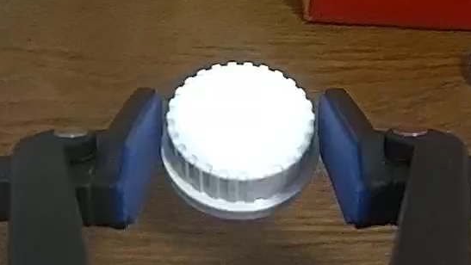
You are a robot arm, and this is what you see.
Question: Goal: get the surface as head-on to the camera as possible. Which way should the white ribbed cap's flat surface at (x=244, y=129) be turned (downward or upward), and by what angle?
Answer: Turn it 36° down.

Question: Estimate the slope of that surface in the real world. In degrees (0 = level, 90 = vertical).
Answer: 11°.

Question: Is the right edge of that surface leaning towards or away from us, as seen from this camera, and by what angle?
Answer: 1° towards.

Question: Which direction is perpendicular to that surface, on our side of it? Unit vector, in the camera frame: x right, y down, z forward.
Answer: (-0.02, -0.58, -0.81)

